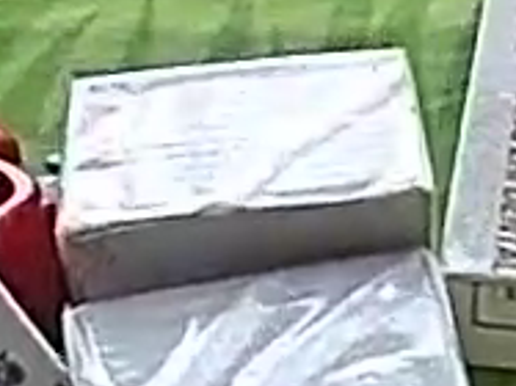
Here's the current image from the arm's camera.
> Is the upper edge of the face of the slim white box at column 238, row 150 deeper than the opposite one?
yes
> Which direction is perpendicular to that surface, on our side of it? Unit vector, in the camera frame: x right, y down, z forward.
(-0.10, -0.78, -0.62)
